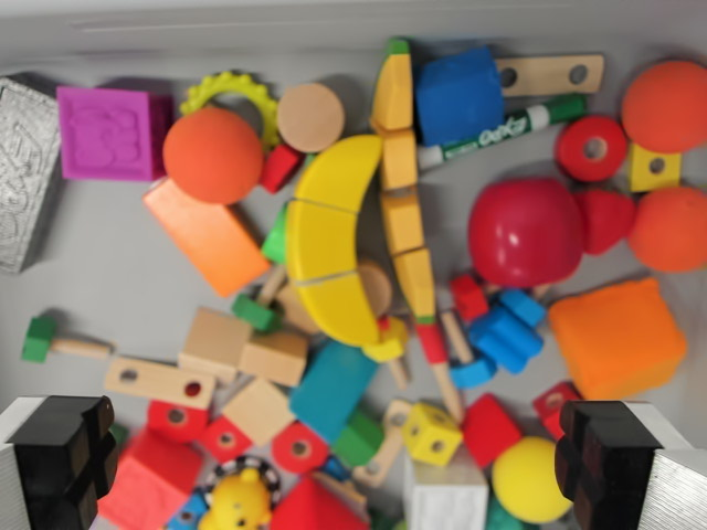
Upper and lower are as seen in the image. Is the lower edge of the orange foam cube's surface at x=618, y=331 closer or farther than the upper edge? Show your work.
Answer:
Normal (right, down, forward): (-0.03, -0.44, -0.90)
Result: Closer
